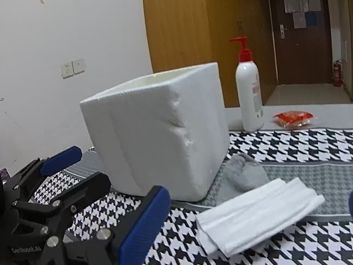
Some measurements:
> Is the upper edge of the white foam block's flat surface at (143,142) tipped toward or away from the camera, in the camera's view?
toward
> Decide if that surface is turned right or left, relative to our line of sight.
left
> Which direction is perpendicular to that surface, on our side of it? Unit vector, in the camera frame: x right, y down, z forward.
[-0.41, 0.42, -0.81]
